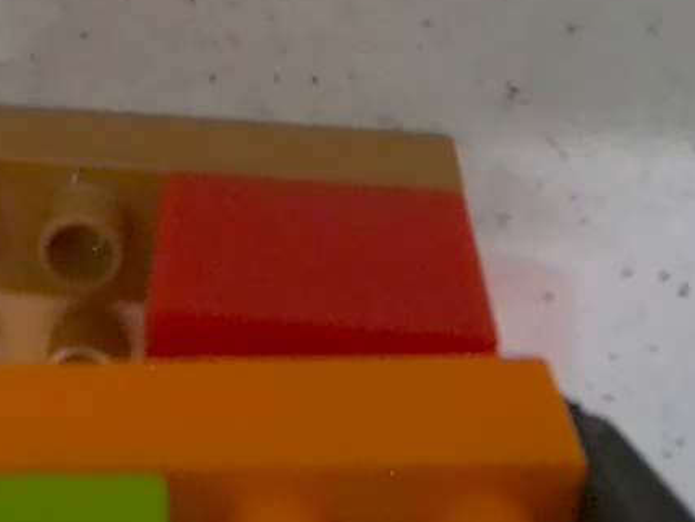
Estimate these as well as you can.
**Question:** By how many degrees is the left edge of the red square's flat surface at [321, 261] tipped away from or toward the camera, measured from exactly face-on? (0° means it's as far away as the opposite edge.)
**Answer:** toward the camera by 7°

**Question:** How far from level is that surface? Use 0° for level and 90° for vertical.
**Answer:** 89°

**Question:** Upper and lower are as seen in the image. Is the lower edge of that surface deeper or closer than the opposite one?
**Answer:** closer

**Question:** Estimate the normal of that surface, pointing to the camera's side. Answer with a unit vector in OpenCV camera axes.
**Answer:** (0.09, -0.76, -0.64)

